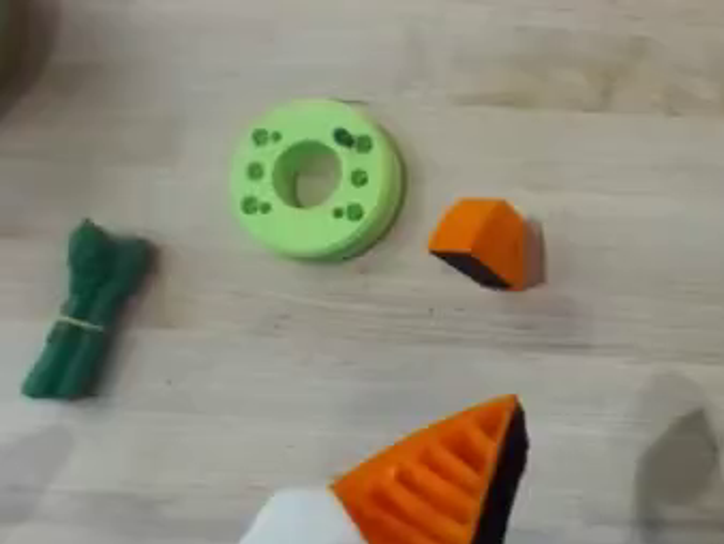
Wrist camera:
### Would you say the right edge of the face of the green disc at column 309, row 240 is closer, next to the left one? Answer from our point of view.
Yes.

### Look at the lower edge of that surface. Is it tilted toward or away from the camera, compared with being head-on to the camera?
Toward the camera.

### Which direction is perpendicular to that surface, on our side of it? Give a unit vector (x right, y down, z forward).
[-0.42, -0.23, -0.88]

